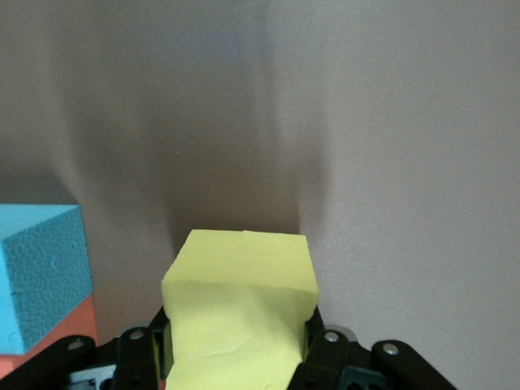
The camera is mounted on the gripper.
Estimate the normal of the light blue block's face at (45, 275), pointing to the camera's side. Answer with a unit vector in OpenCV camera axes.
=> (1.00, 0.00, -0.05)
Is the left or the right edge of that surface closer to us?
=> Left.
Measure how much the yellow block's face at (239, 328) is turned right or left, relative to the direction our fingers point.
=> 1° right.
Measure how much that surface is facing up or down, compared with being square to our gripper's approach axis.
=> 7° down.
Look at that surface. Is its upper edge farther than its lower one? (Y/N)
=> N
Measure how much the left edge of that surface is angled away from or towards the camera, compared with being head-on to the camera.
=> 4° away.
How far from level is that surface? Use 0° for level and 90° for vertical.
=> 4°.
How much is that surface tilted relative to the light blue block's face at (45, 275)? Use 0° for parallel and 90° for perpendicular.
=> 87°.
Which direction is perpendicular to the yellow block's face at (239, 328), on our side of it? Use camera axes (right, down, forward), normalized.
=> (0.00, 0.19, -0.98)
